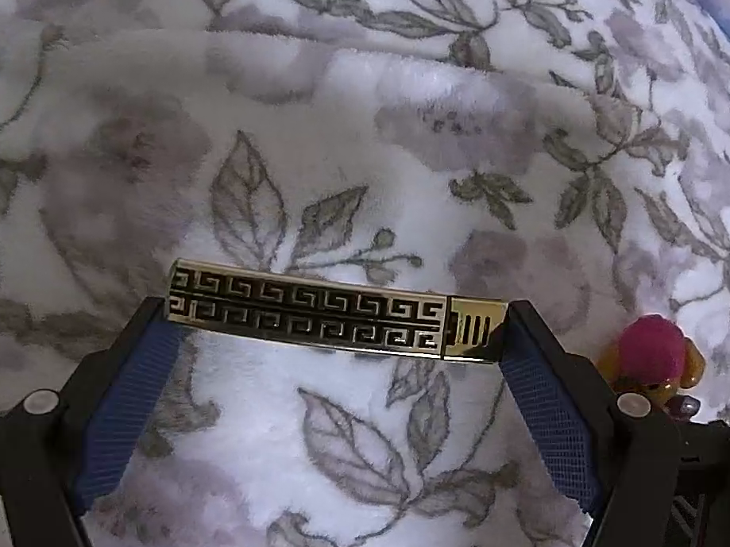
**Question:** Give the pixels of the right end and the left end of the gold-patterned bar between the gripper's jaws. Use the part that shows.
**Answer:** <503, 334> and <168, 289>

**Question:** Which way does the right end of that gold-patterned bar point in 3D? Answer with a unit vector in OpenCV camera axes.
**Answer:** (0.98, 0.14, 0.13)

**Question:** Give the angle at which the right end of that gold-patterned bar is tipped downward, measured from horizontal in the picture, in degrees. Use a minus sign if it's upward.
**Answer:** 8

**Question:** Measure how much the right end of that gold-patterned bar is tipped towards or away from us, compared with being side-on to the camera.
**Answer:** 5° away

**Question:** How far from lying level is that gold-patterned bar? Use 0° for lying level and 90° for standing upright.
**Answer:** 8°

